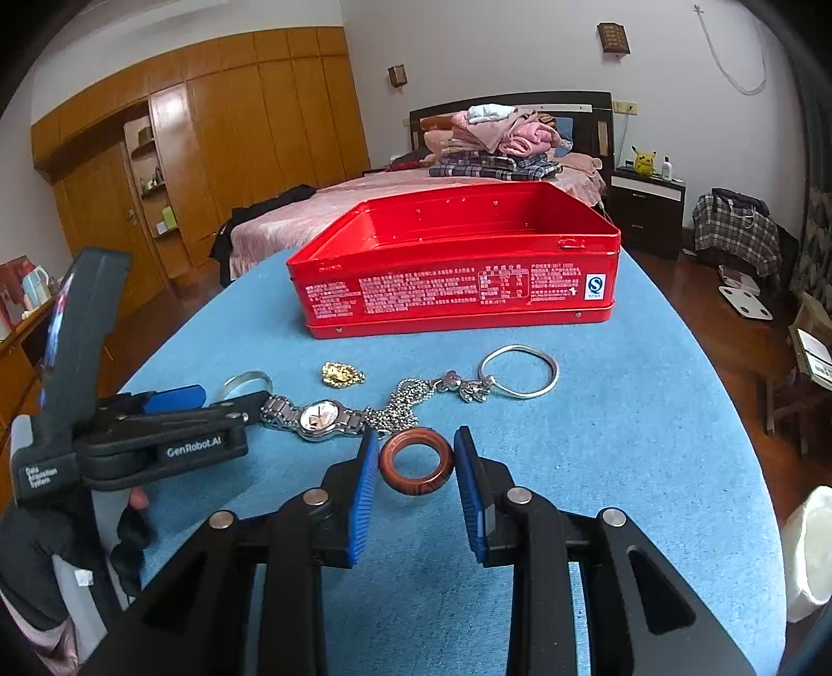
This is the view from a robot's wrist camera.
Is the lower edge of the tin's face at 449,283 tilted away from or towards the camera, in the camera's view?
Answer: Away from the camera.
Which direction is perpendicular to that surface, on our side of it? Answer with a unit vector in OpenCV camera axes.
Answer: [-0.13, 0.57, -0.81]
